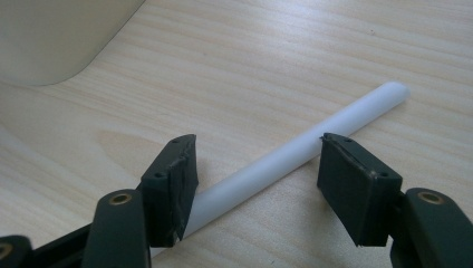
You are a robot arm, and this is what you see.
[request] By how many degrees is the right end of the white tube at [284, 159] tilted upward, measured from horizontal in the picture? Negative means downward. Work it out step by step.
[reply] Ends: right [403, 84]; left [179, 225]
Result: 32
